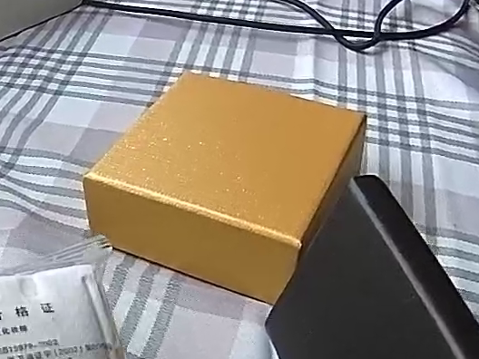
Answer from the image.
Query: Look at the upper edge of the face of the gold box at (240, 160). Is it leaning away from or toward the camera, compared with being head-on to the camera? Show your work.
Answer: Normal (right, down, forward): x=0.00, y=-0.77, z=-0.64
Result: Away
